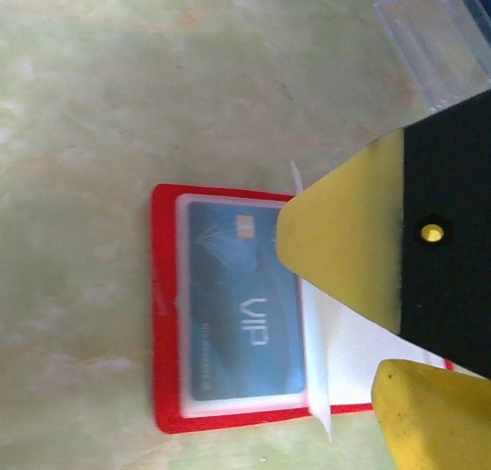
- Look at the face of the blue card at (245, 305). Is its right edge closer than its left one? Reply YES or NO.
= NO
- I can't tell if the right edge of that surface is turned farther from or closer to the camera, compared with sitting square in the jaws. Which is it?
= Farther from the camera
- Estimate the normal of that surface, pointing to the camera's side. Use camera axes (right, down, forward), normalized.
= (0.43, -0.23, -0.87)
